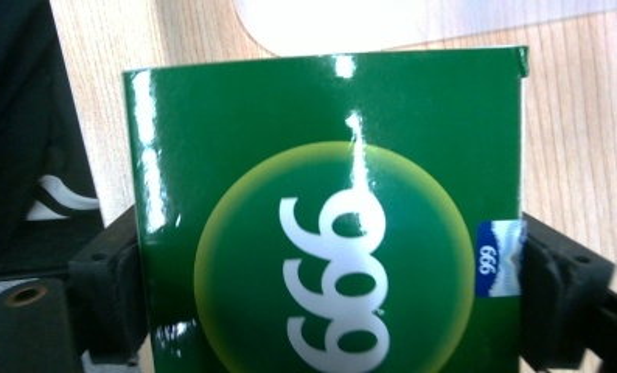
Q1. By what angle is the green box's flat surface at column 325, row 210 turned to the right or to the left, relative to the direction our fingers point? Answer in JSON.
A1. {"direction": "none", "degrees": 0}

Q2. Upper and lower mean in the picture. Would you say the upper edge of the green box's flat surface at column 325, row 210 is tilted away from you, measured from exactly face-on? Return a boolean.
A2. false

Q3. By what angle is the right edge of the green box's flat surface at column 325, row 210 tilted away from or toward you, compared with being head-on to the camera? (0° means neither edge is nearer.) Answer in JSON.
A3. {"direction": "away", "degrees": 7}

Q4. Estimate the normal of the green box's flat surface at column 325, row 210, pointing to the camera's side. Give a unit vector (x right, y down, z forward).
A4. [0.07, 0.13, -0.99]

